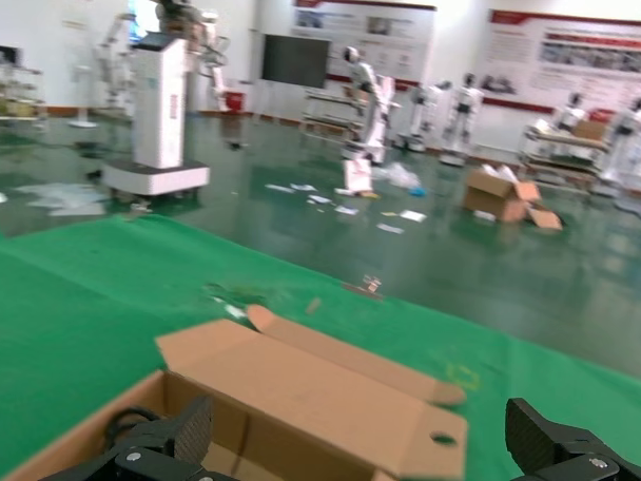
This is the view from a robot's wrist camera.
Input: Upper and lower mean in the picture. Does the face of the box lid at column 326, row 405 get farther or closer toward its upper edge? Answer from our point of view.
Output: farther
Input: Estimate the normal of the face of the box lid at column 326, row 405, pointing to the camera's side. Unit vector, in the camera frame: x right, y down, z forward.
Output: x=0.27, y=-0.96, z=-0.07
